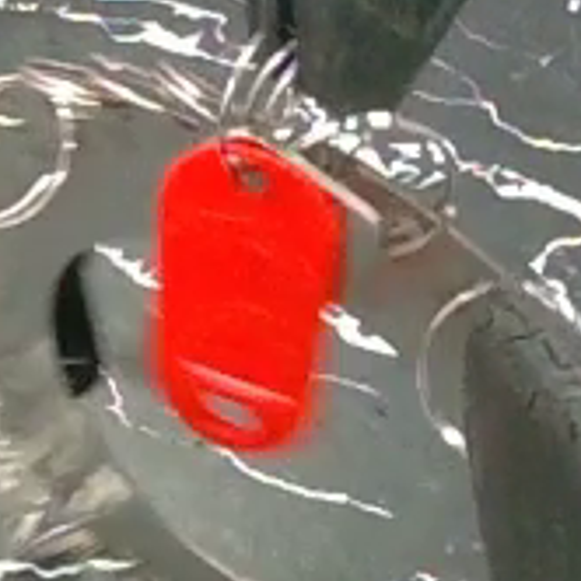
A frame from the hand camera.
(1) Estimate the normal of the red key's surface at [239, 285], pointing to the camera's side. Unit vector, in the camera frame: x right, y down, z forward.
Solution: [-0.31, 0.62, -0.72]
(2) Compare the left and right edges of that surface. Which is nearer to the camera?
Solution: the right edge
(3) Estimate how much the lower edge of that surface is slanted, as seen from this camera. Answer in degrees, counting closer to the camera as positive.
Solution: -41
